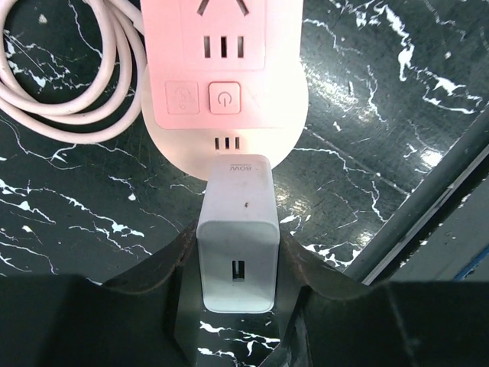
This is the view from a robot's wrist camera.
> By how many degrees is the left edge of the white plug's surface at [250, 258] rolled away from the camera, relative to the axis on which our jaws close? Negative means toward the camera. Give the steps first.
Normal (right, down, forward): x=-0.02, y=0.38, z=-0.92
Line between the fingertips: x=1.00, y=0.01, z=0.00
Result: 1
